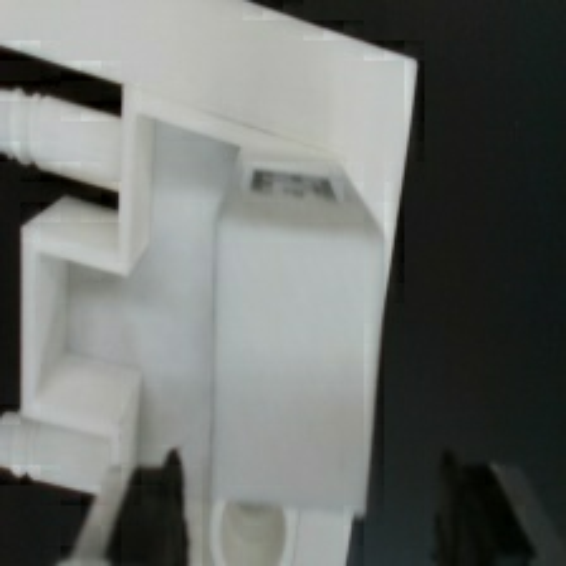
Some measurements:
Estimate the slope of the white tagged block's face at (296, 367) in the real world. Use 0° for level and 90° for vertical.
2°.
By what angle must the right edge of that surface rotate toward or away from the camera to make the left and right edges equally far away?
Turn it 3° toward the camera.
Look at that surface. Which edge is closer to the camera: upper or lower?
Upper.
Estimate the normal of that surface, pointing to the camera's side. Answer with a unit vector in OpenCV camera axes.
(0.01, 0.29, -0.96)
